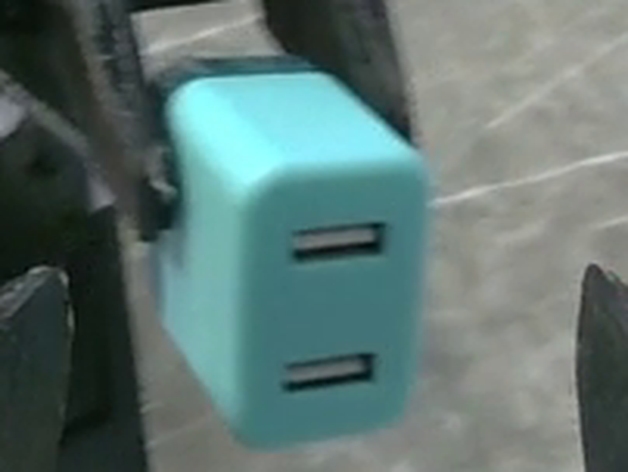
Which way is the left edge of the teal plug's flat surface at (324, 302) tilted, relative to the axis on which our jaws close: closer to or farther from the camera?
Closer.

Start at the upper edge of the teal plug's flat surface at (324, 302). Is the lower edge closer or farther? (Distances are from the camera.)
Farther.

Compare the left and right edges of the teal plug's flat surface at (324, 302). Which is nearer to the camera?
Left.

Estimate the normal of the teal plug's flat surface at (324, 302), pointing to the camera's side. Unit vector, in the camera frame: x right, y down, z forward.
(0.28, 0.44, -0.85)

